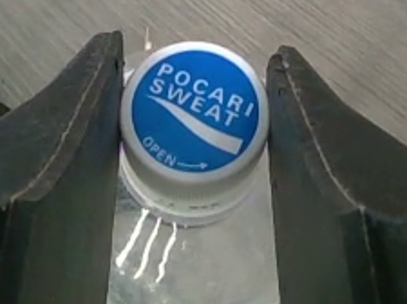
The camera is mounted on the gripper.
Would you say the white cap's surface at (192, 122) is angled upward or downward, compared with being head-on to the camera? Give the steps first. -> Normal (right, down, forward): (0.04, -0.26, -0.97)
Result: Up.
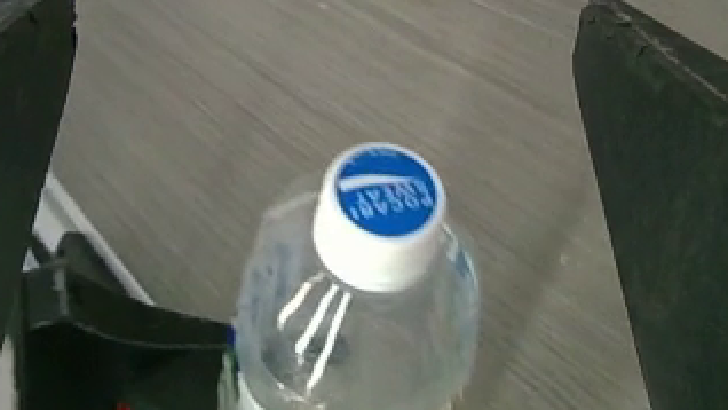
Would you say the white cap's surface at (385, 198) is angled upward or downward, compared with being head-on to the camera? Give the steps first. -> Normal (right, down, forward): (0.12, -0.54, -0.83)
Result: Up.
